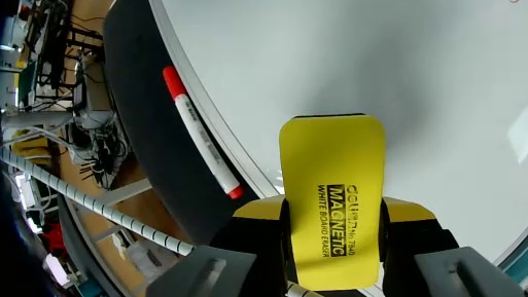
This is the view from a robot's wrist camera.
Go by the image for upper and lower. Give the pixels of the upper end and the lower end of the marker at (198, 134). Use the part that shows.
(167, 66) and (239, 197)
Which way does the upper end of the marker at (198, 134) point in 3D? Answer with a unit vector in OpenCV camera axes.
x=-0.57, y=-0.82, z=0.06
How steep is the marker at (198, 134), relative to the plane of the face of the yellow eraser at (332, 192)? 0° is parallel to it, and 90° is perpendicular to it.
2 deg.
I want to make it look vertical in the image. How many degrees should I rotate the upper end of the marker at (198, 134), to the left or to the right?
Turn it to the right by 29 deg.
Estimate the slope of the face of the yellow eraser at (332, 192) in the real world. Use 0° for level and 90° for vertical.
4 deg.
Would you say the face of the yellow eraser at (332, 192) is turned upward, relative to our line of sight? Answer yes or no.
No.
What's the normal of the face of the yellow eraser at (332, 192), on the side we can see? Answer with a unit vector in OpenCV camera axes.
x=-0.32, y=0.11, z=-0.94
